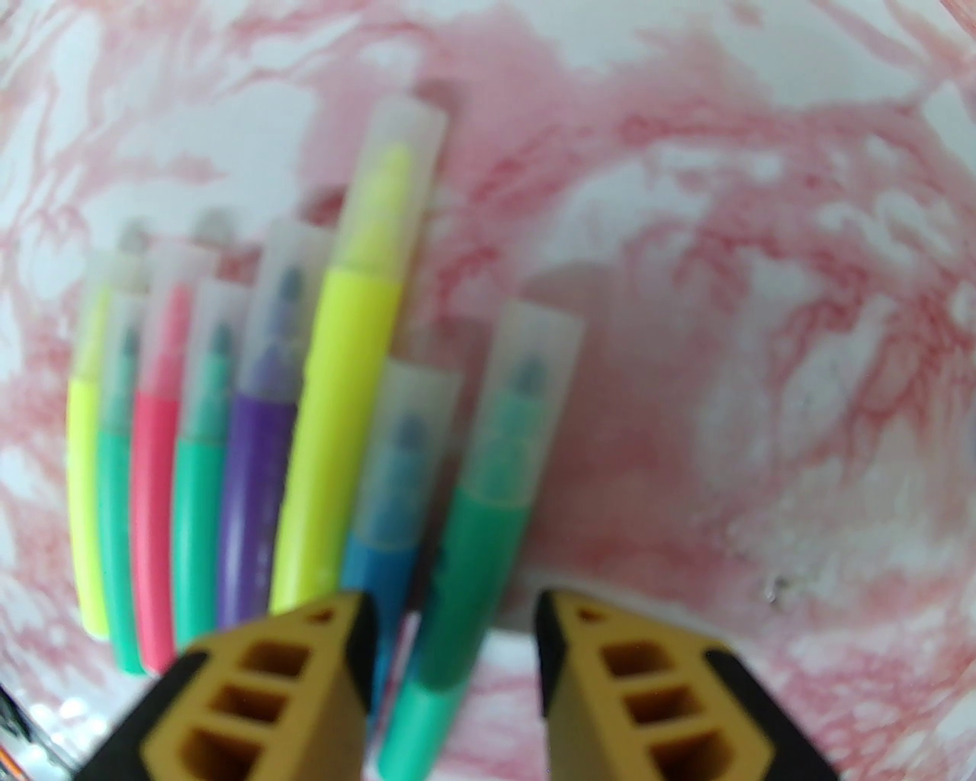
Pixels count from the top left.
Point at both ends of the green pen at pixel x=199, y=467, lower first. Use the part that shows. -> x=196, y=651 and x=227, y=282
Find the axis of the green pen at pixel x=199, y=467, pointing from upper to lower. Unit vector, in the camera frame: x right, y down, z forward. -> (-0.22, 0.97, 0.09)
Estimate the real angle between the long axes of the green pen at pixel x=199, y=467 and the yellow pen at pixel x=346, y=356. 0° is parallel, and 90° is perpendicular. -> 2 degrees
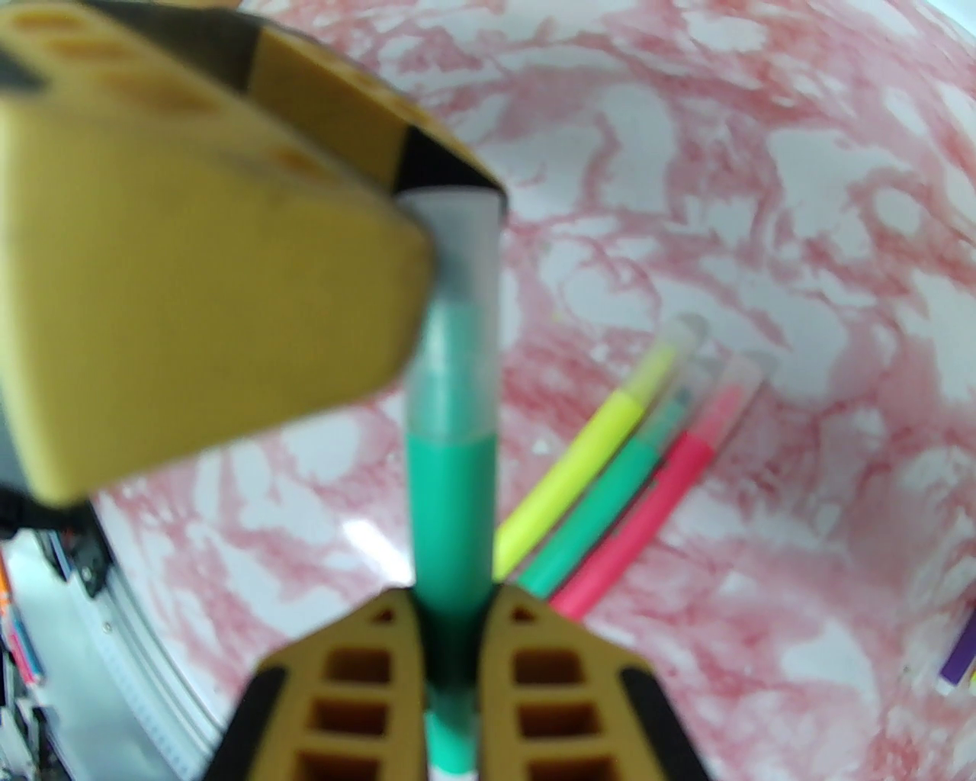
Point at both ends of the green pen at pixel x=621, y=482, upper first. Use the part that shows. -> x=705, y=365 and x=527, y=592
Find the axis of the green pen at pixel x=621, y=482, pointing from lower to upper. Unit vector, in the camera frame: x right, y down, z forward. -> (0.61, -0.79, -0.03)
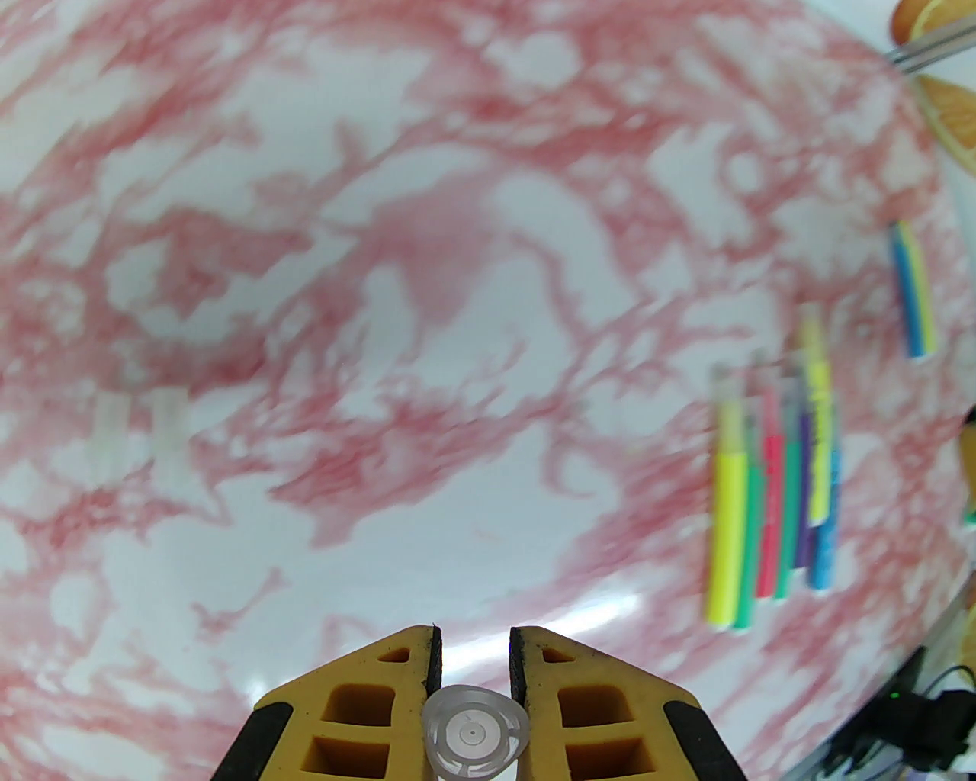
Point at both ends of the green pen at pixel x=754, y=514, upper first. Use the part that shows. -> x=754, y=398 and x=744, y=629
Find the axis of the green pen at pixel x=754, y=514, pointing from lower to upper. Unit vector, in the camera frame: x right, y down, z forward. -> (-0.04, -1.00, 0.04)
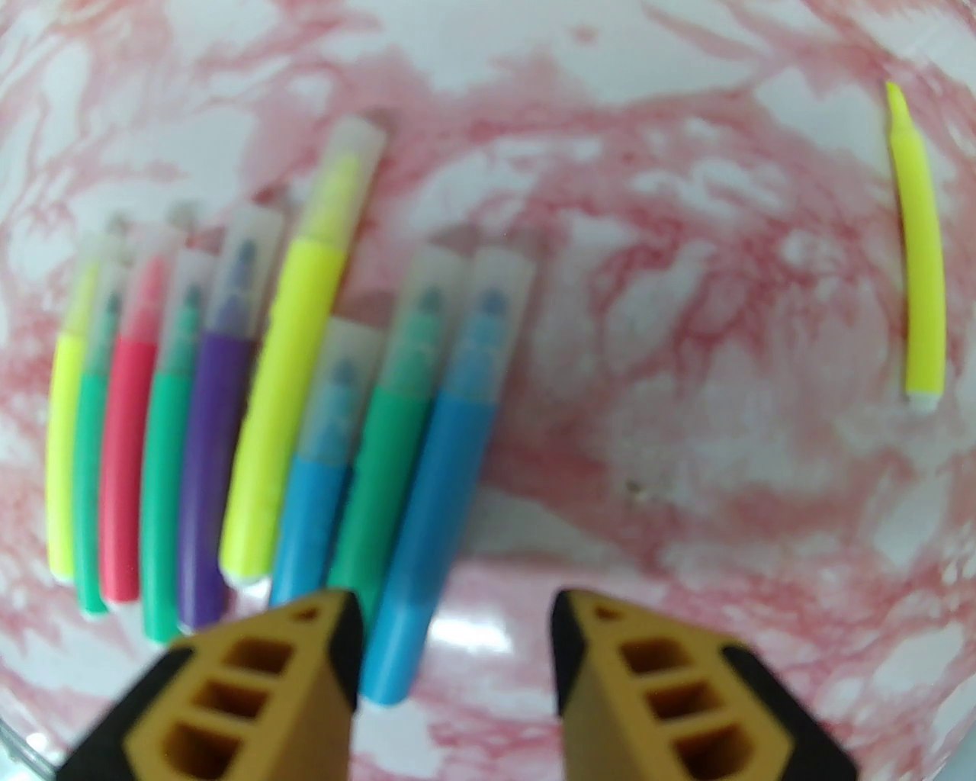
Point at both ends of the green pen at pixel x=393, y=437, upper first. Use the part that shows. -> x=446, y=249 and x=346, y=623
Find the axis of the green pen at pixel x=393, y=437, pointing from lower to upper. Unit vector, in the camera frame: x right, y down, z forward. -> (0.26, -0.96, 0.01)
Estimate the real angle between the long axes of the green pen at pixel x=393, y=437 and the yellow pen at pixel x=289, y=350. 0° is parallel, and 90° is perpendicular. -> 1 degree
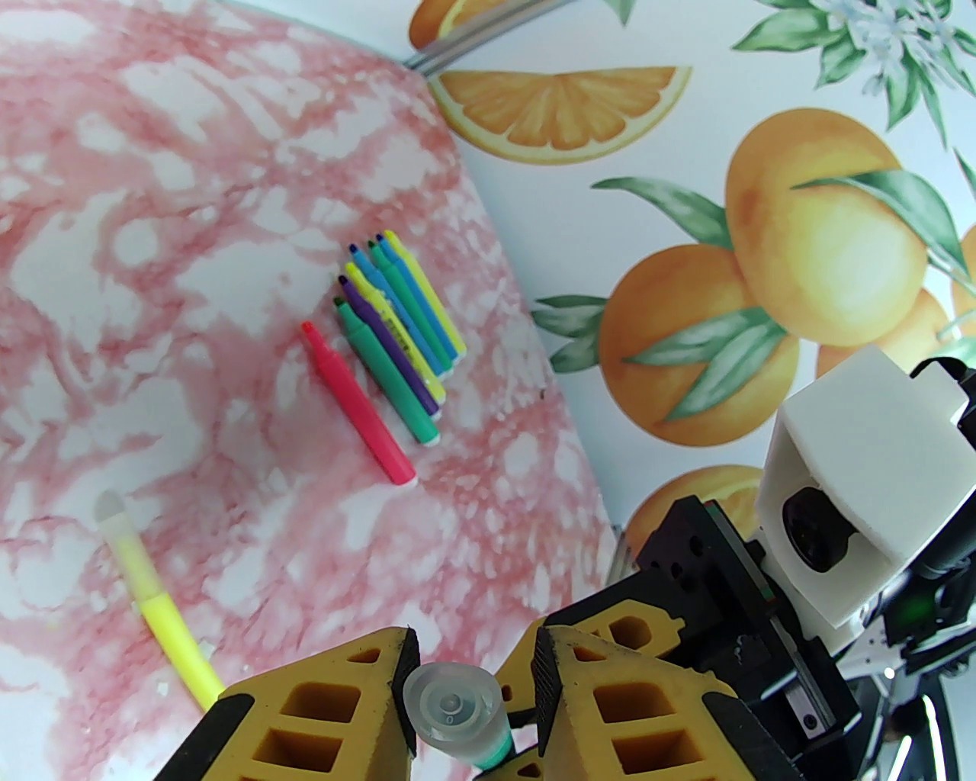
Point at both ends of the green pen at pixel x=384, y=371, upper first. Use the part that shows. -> x=336, y=297 and x=434, y=444
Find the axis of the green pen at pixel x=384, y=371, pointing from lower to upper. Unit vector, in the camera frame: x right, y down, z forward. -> (-0.48, -0.80, -0.36)
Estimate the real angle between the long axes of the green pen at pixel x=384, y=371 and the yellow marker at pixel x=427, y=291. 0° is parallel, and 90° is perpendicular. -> 3 degrees
